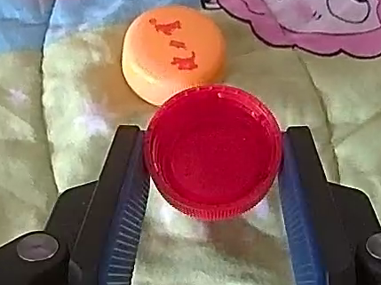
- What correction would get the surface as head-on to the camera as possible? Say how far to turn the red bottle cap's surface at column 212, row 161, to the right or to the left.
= turn it left by 7 deg
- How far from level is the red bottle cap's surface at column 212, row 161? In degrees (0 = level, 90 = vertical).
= 12 deg
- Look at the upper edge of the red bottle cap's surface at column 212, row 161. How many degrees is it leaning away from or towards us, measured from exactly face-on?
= away by 12 deg
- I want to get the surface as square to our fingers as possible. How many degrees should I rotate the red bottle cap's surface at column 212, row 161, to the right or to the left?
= turn it left by 9 deg
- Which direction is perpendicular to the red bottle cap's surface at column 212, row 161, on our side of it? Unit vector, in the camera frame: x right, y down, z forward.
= [0.08, -0.24, -0.97]
